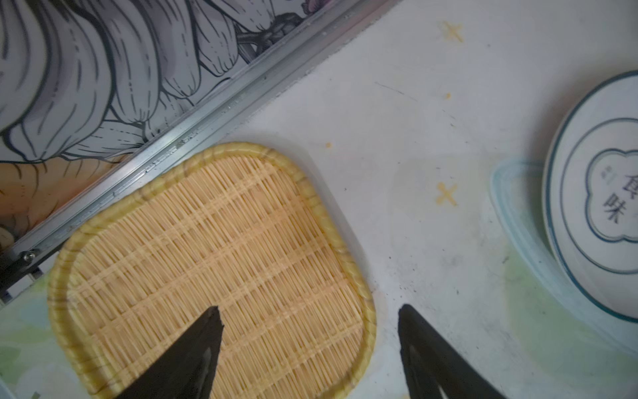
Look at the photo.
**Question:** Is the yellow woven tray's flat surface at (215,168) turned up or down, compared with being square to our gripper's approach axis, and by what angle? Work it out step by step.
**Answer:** Normal (right, down, forward): [0.06, 0.03, -1.00]
Fingers: [-0.04, -0.47, 0.88]
Result: 27 degrees up

